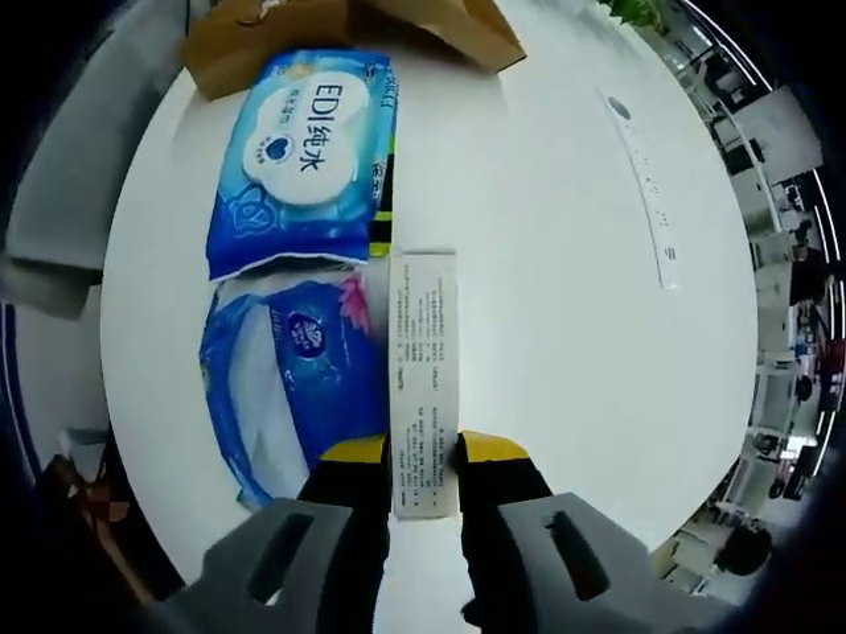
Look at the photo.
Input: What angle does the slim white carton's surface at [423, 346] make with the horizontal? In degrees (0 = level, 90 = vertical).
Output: 7 degrees
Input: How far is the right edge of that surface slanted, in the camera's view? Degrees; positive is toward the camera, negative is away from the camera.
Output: -2
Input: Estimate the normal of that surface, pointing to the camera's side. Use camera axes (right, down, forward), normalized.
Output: (0.03, -0.09, -1.00)
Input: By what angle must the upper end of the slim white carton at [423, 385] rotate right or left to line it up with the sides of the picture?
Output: turn it 1 degree left
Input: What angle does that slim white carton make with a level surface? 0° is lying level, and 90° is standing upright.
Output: 3 degrees
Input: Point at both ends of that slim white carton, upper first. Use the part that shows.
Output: [426, 248] and [421, 520]
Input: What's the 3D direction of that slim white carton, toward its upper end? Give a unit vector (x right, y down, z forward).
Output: (0.02, -0.99, 0.11)
